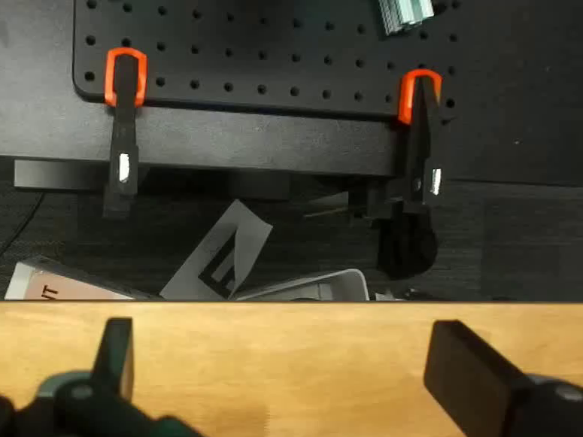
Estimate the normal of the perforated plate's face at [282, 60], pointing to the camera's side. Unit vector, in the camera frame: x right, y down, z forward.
x=0.33, y=-0.09, z=-0.94

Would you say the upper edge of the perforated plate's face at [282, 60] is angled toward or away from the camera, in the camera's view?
away

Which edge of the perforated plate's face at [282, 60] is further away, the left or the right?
right

